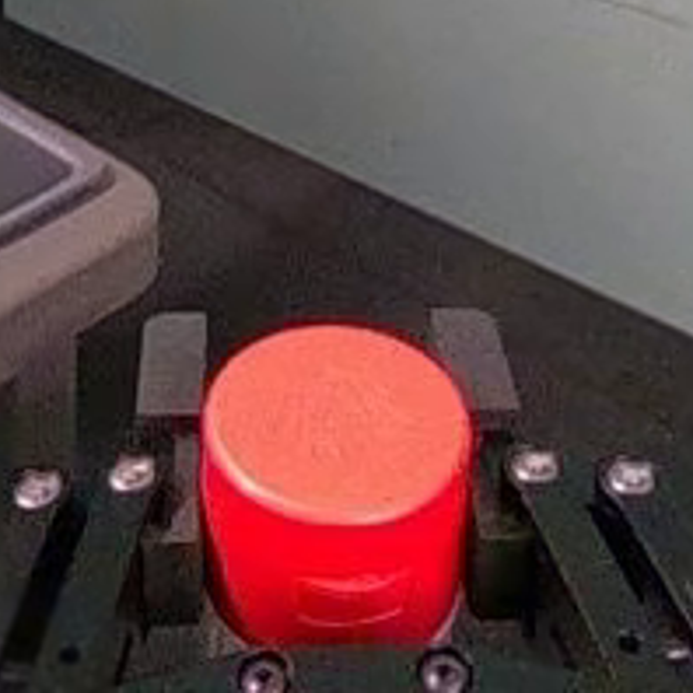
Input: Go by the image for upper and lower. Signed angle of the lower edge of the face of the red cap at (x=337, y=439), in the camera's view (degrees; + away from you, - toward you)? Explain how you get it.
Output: Normal (right, down, forward): x=0.01, y=-0.79, z=-0.61
Result: -49
